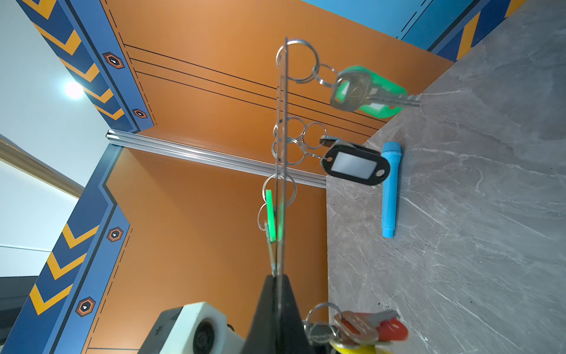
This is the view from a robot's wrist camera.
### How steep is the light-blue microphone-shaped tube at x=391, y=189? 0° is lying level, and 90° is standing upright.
1 degree.

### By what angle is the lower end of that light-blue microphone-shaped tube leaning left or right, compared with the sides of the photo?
6 degrees left.

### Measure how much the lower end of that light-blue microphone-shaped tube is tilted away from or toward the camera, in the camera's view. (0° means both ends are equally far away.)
5 degrees toward the camera.

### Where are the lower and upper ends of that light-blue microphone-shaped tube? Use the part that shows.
x=386, y=237 and x=395, y=141

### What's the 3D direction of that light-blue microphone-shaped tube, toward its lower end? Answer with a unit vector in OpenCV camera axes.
x=-0.15, y=0.99, z=-0.07

